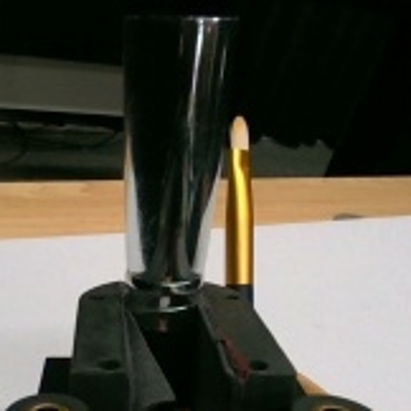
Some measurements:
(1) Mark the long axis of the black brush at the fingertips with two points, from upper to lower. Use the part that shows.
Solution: 179,15 and 168,315
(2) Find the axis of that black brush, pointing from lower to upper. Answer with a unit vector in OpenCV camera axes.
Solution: x=0.05, y=-0.94, z=-0.32
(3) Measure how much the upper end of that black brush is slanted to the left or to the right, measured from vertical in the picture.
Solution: right by 2°
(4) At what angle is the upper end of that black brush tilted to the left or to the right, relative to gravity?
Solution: left by 14°
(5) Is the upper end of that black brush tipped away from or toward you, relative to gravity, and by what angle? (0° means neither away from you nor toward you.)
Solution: away by 8°
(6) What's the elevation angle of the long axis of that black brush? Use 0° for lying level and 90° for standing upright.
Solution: 74°
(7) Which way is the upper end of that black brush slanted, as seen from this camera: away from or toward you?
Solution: toward
